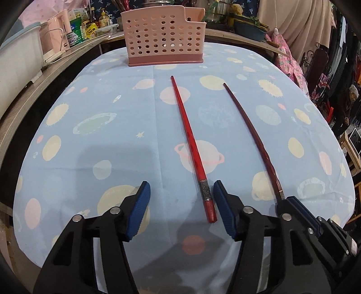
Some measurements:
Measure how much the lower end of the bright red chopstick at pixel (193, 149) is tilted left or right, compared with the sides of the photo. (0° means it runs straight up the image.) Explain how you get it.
Ends: lower (213, 223); upper (171, 75)
Result: right by 16 degrees

